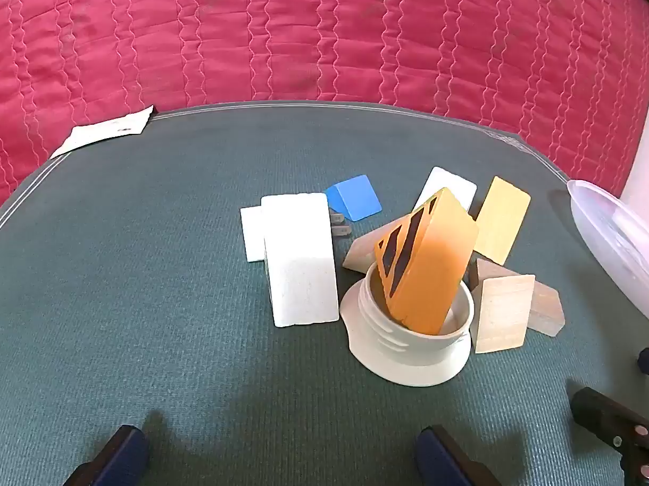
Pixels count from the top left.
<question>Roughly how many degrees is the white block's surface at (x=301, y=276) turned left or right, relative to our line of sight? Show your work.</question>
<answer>Normal (right, down, forward): x=0.22, y=-0.09, z=-0.97
Result: 9 degrees right</answer>
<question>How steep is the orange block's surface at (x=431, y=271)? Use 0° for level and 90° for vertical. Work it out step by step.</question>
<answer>Normal (right, down, forward): x=0.34, y=-0.06, z=-0.94
Up: x=0.08, y=-0.79, z=-0.60
Result: 50 degrees</answer>
